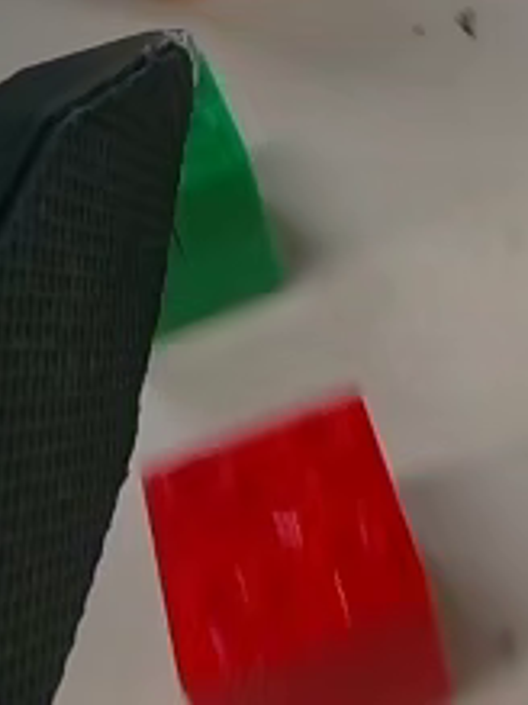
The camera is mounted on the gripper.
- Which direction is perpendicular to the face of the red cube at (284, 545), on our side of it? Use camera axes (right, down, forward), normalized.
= x=-0.19, y=-0.50, z=-0.85
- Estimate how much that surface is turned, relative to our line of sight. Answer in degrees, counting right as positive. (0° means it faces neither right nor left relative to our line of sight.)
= -11
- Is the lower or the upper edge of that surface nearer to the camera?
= Lower
